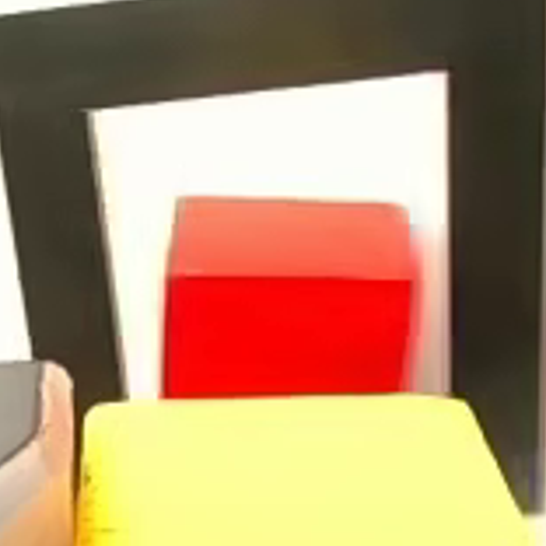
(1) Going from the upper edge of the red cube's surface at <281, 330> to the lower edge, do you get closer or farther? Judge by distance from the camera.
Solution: Farther
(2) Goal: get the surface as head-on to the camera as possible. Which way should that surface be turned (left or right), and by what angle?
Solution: Turn it 1° left
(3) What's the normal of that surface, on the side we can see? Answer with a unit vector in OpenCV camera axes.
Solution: (0.01, 0.35, -0.94)
